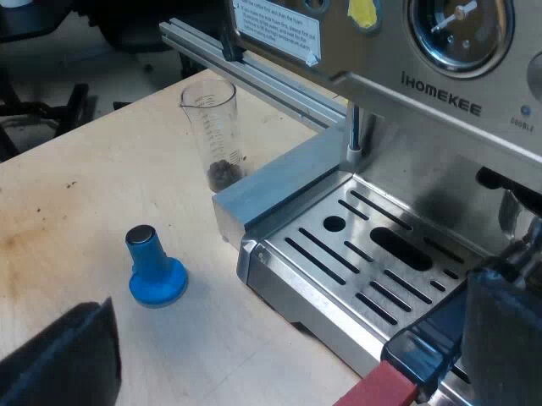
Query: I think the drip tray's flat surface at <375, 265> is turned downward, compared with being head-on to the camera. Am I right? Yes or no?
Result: No.
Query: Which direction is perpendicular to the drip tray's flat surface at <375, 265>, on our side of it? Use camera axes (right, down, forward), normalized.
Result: (-0.08, -0.72, -0.69)
